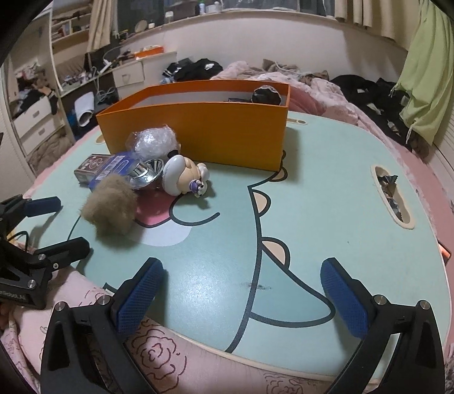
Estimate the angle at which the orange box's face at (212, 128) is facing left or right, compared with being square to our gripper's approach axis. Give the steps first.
Normal (right, down, forward): [-0.28, 0.71, -0.64]
Fingers: [0.08, -0.21, 0.97]
Result: 16° left

